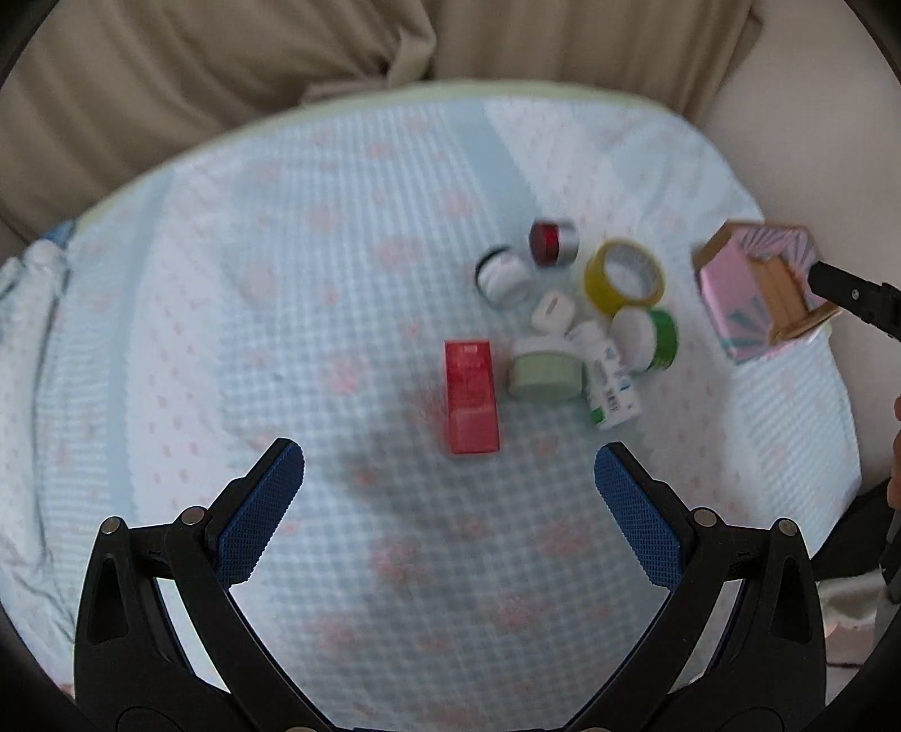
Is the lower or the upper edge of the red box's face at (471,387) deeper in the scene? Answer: The upper edge
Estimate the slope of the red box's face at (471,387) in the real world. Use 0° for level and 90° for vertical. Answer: 5 degrees
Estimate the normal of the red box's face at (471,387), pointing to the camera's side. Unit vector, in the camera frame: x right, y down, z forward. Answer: x=-0.02, y=-0.29, z=-0.96
